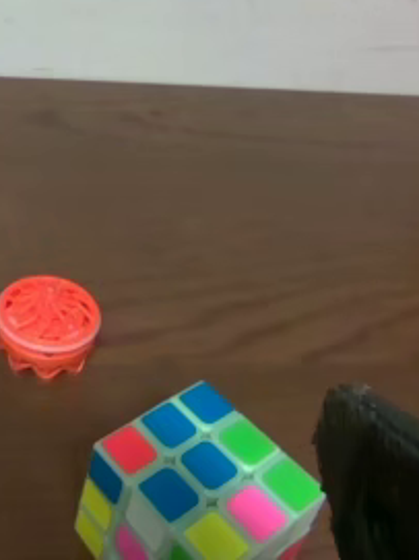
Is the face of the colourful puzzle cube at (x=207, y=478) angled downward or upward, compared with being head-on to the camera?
Up
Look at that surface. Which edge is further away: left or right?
Right
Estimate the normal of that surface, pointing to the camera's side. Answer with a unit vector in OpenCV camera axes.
x=0.25, y=-0.76, z=-0.60
